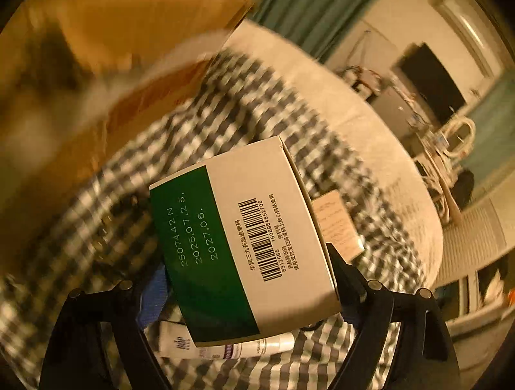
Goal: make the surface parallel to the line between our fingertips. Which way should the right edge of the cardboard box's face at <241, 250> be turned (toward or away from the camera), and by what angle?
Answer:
Turn it away from the camera by 6°
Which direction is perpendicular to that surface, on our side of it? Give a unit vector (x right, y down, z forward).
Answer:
[-0.06, -0.18, -0.98]
